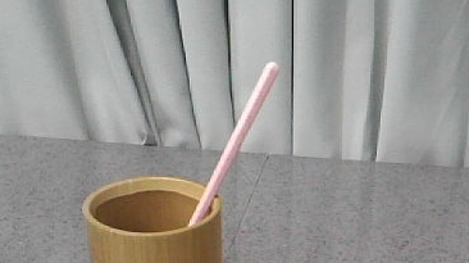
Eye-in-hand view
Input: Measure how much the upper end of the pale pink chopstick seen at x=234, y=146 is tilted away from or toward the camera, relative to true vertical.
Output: Toward the camera by 5°
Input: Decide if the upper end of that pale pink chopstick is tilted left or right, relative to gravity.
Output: Right
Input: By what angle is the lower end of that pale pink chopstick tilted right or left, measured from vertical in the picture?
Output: Left by 27°
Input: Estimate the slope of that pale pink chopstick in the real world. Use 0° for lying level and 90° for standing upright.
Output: 64°
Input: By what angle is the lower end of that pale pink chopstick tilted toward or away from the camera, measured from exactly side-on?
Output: Away from the camera by 24°
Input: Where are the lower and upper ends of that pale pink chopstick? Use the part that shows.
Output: x=192, y=226 and x=276, y=63
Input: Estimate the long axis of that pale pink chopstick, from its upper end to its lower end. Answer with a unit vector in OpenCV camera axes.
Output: (-0.42, 0.82, 0.38)
